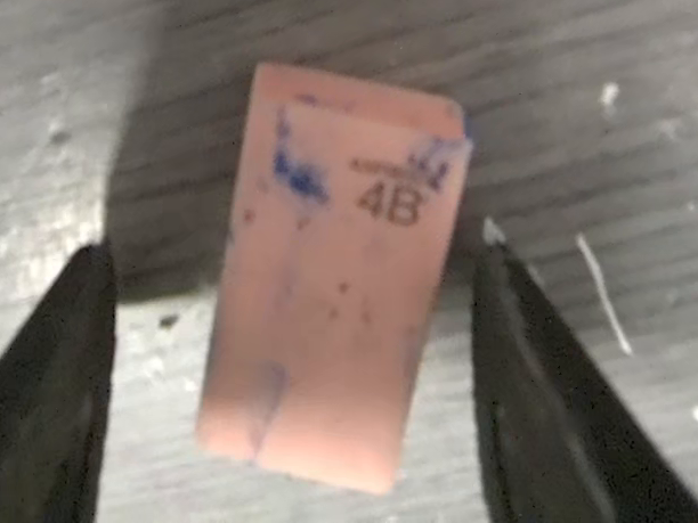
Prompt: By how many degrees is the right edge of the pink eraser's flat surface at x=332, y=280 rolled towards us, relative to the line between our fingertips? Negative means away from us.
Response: 4

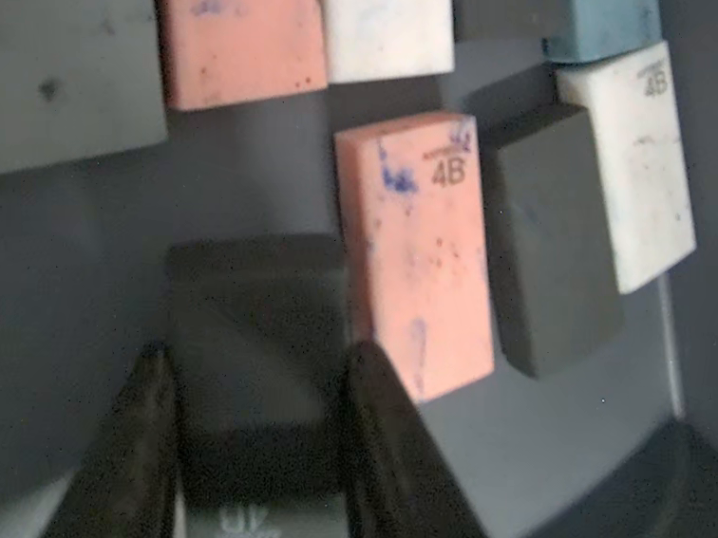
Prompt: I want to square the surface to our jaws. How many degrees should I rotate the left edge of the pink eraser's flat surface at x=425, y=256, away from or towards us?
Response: Turn it away from us by 23 degrees

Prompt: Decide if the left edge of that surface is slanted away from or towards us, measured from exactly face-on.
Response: Towards us

